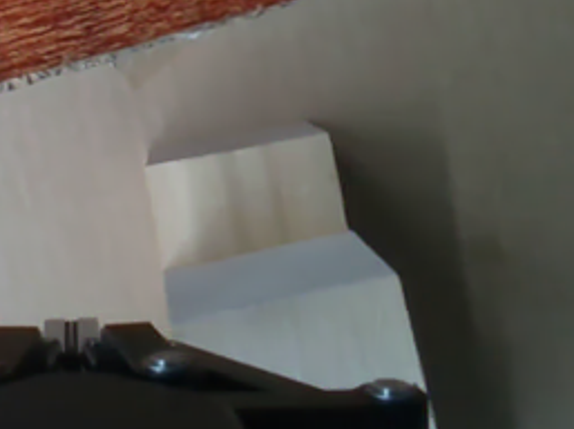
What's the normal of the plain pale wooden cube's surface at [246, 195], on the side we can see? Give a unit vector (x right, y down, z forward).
(0.09, 0.14, -0.99)
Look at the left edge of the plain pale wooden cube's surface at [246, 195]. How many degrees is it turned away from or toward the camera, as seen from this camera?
3 degrees toward the camera
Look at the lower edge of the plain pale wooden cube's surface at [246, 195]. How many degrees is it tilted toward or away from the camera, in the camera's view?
7 degrees away from the camera
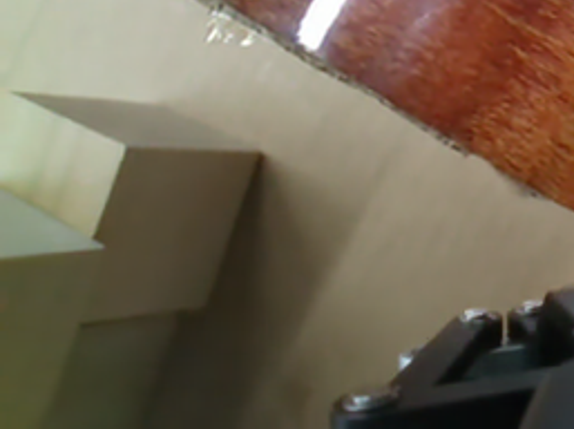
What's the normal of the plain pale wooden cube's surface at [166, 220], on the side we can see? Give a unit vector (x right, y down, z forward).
(0.72, 0.37, -0.59)
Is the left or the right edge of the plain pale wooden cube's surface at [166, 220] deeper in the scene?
the right edge
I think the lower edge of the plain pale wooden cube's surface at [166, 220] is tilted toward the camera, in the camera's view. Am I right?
no
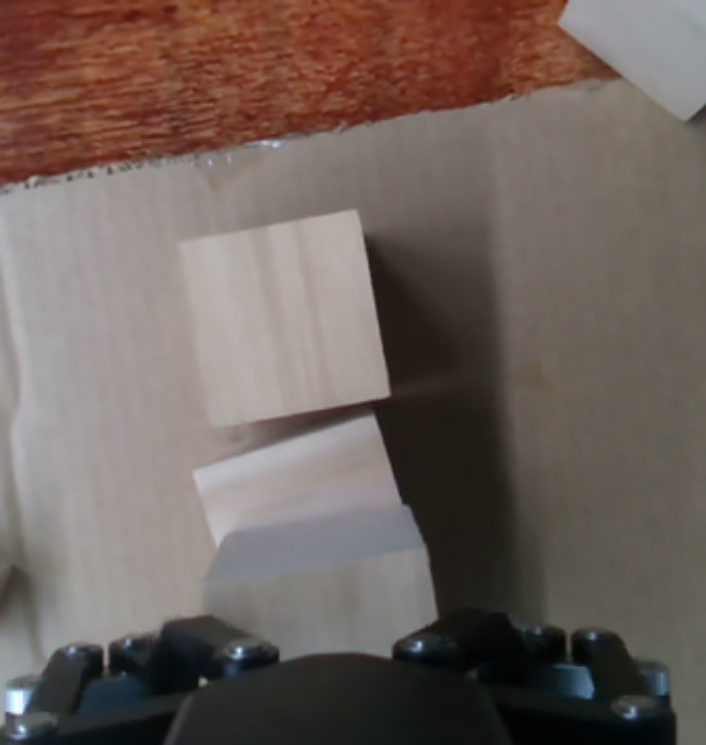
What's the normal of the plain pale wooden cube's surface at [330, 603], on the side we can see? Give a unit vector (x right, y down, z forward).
(0.00, -0.04, -1.00)
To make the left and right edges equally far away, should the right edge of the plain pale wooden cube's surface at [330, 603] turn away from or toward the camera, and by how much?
turn it 1 degree away from the camera
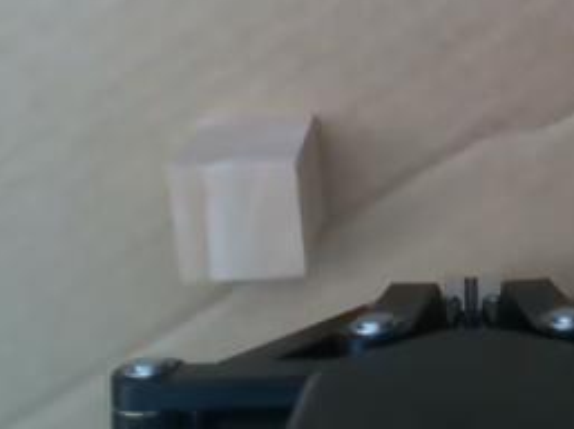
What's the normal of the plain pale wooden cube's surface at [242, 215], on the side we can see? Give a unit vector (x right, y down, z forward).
(-0.18, 0.42, -0.89)
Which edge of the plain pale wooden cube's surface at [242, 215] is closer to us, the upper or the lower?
the upper edge
